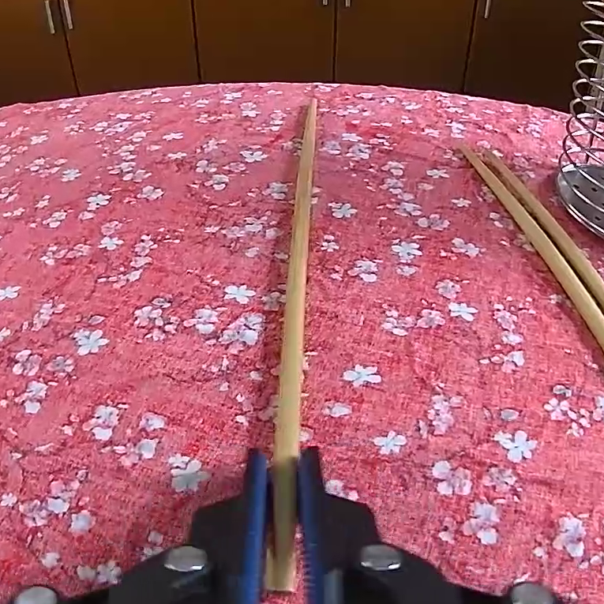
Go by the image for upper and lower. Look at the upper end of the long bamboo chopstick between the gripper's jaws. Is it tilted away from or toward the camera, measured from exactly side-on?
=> Away from the camera.
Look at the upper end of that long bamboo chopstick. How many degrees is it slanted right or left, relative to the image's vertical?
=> 4° right.
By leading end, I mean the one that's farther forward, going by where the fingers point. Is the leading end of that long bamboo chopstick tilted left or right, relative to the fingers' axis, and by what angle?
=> 5° right.
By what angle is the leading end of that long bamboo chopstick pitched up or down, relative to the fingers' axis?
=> 35° up.
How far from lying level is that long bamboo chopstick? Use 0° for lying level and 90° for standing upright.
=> 1°.
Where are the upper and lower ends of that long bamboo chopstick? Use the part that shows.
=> (309, 98) and (276, 591)
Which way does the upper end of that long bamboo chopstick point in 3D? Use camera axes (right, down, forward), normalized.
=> x=0.04, y=-0.72, z=0.70
